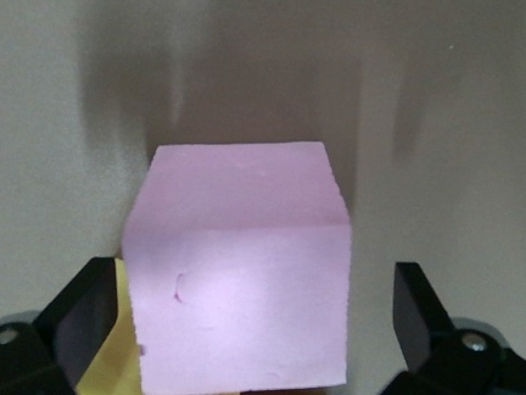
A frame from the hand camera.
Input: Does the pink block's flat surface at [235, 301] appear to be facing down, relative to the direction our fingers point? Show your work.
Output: Normal (right, down, forward): (0.04, 0.47, -0.88)
Fingers: (0.05, -0.27, 0.96)
Result: Yep
